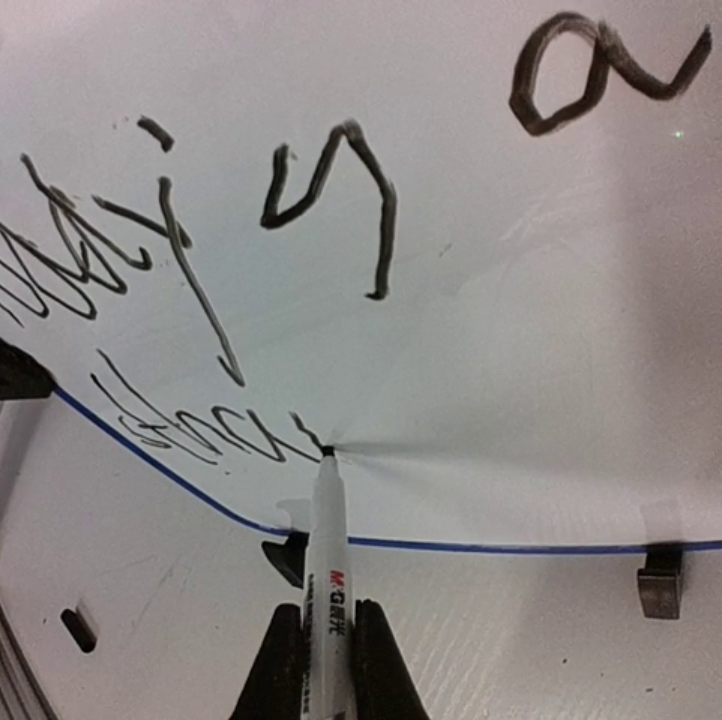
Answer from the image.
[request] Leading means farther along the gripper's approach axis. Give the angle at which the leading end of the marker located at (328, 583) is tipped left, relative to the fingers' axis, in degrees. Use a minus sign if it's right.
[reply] 1
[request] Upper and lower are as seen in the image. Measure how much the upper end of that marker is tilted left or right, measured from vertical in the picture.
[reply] 1° left
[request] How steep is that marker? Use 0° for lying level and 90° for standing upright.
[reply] 28°
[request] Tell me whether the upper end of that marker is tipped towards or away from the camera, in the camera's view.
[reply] away from the camera
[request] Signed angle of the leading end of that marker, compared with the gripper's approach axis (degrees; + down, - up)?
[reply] 1
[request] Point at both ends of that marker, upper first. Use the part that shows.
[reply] (326, 447) and (330, 719)
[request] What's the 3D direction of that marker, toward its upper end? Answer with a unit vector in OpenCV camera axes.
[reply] [-0.07, -0.43, 0.90]
